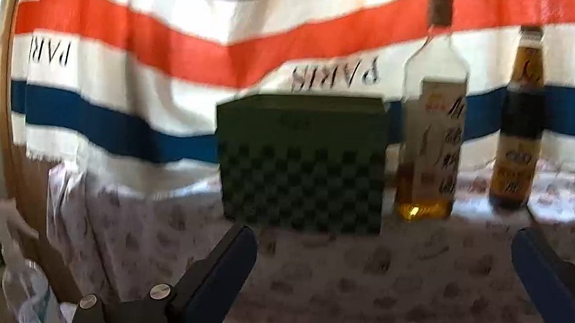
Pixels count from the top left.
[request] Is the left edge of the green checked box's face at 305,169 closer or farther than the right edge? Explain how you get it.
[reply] Normal (right, down, forward): x=-0.26, y=0.31, z=-0.91
Result: Farther
